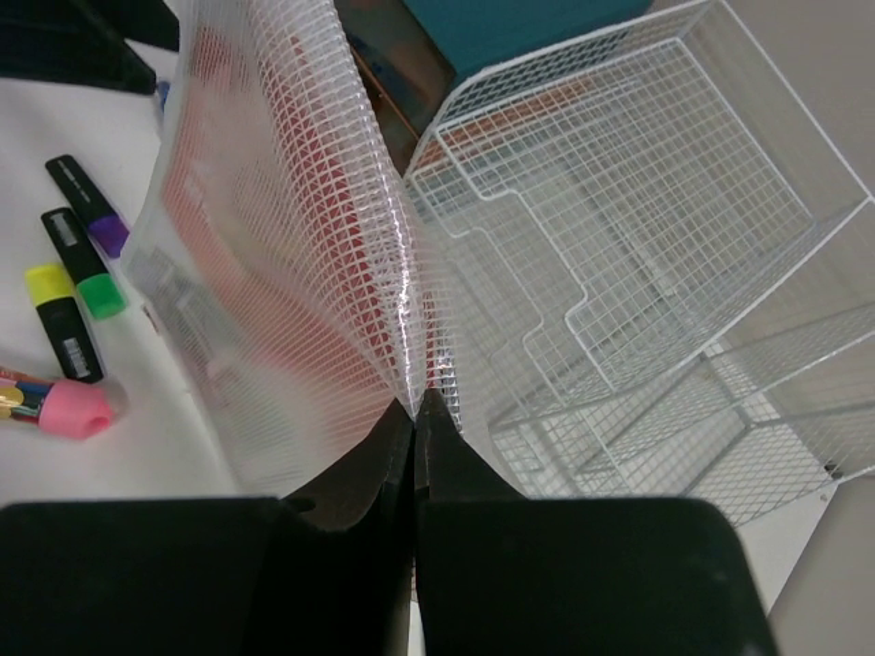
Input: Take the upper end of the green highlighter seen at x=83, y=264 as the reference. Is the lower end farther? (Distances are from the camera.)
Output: nope
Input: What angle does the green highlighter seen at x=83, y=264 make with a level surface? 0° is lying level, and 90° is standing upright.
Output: 3°
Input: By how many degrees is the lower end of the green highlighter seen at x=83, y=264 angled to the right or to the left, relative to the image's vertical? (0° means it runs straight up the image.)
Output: 31° right
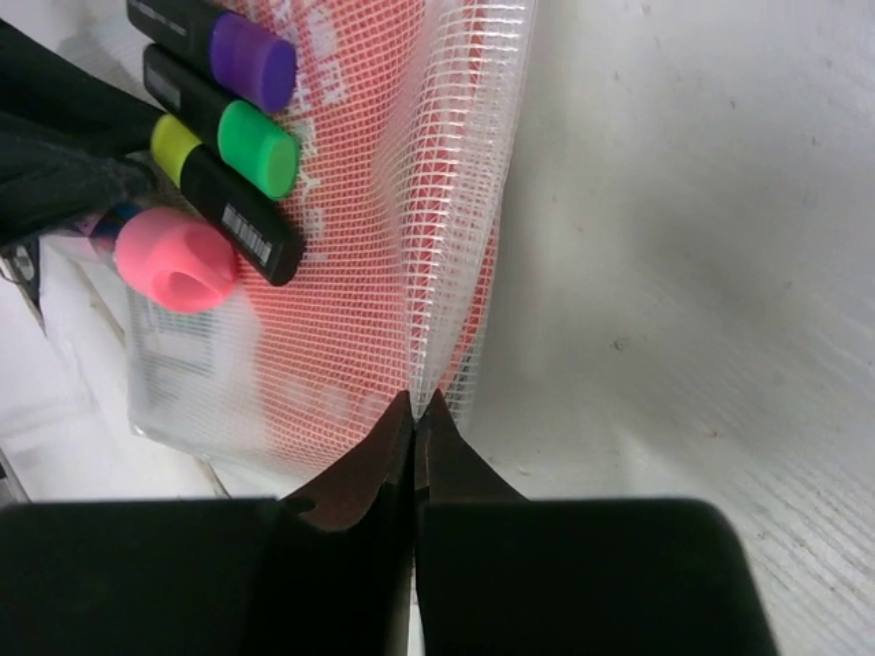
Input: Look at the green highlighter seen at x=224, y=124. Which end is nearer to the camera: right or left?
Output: right
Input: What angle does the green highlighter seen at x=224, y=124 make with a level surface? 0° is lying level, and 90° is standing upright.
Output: 0°
